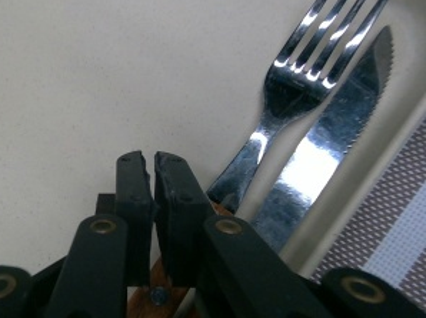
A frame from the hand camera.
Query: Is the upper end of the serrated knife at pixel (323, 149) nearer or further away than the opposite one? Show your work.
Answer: Ends: upper (397, 32); lower (264, 243)
Axis, lower to upper (right, down, forward): [0.52, -0.81, 0.27]
Result: Further away.
